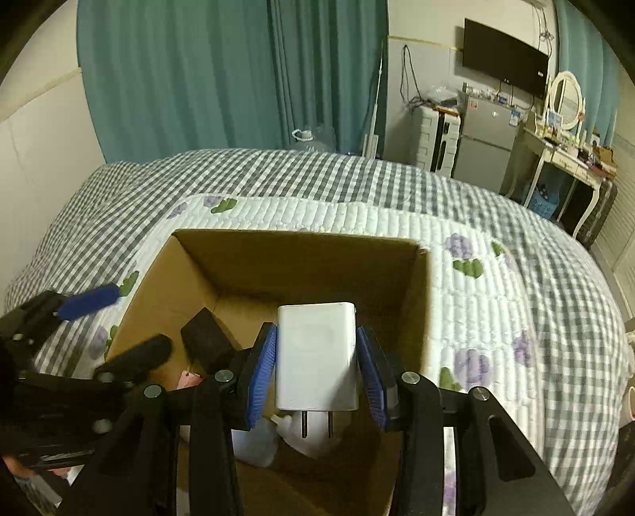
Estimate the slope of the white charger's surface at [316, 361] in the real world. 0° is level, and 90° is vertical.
14 degrees.
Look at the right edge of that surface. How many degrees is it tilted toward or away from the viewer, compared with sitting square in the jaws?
4 degrees toward.
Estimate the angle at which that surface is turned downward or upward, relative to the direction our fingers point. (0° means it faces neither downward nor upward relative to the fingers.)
39 degrees up.
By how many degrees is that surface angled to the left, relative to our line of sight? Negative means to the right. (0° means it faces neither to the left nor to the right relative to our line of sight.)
4
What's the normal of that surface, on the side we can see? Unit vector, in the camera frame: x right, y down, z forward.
(-0.07, -0.44, -0.89)
